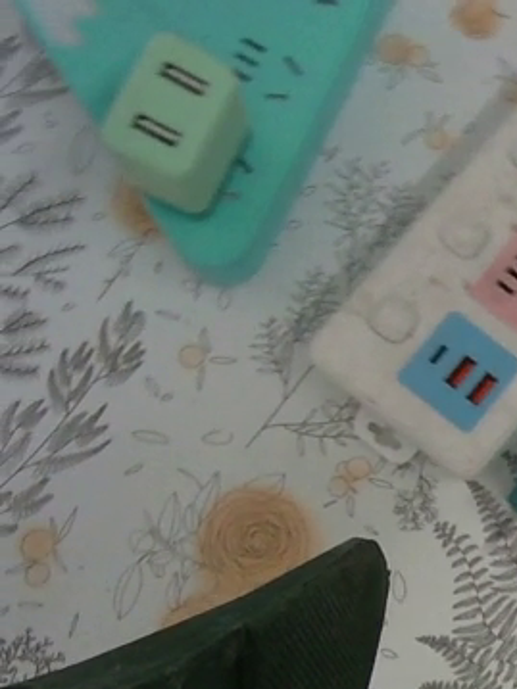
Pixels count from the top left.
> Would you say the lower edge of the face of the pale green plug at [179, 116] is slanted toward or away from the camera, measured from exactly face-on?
Toward the camera.
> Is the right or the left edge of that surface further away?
The left edge.
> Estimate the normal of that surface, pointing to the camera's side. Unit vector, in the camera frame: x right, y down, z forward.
x=-0.11, y=-0.13, z=-0.99
